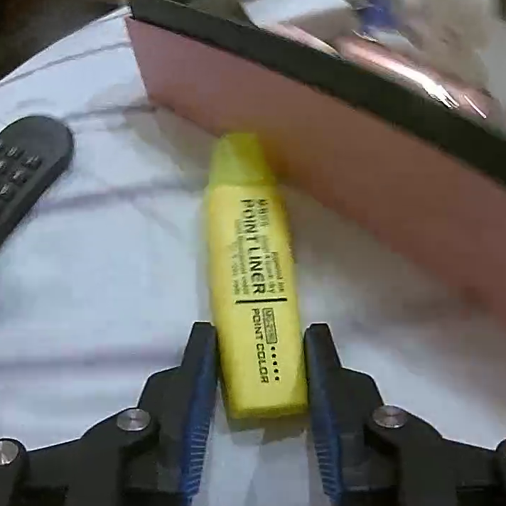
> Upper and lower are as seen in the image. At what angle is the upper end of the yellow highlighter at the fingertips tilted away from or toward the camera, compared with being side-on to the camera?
Away from the camera by 35°.
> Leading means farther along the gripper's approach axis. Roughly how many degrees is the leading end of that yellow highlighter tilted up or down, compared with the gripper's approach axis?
Up by 38°.
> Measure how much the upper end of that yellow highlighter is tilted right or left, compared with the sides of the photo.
Left by 7°.
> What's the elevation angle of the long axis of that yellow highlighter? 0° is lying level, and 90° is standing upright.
1°.
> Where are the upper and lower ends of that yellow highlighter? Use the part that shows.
<233, 133> and <270, 417>
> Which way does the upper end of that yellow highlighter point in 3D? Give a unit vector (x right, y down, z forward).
x=-0.11, y=-0.82, z=0.55
